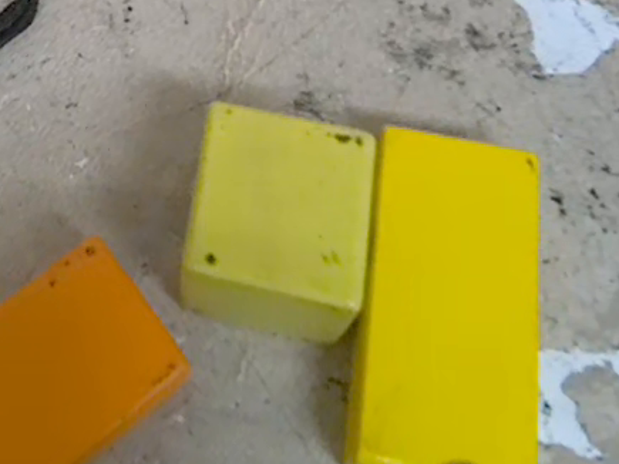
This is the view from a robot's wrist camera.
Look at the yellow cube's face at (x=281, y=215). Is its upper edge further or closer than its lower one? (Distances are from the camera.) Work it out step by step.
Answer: Normal (right, down, forward): x=0.13, y=-0.28, z=-0.95
Result: Further
